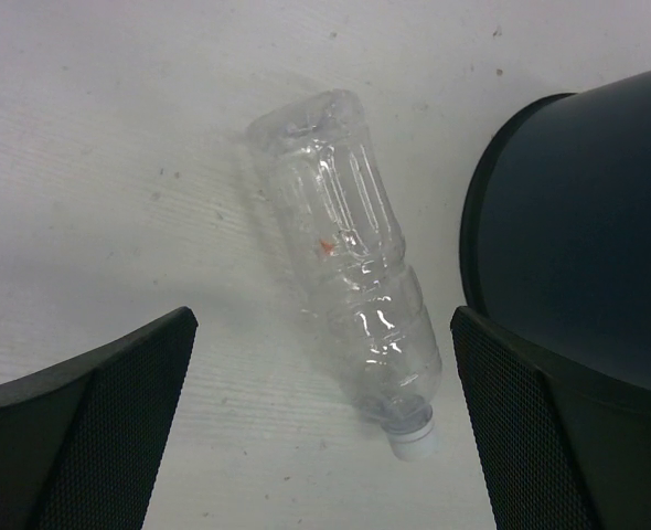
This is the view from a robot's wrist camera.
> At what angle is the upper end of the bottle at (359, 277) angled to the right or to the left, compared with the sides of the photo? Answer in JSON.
{"direction": "left", "degrees": 18}
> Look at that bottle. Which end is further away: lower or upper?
Lower
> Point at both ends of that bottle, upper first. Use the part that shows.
(303, 99) and (416, 458)
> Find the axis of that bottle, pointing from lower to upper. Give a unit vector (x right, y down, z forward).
[-0.31, -0.92, -0.24]
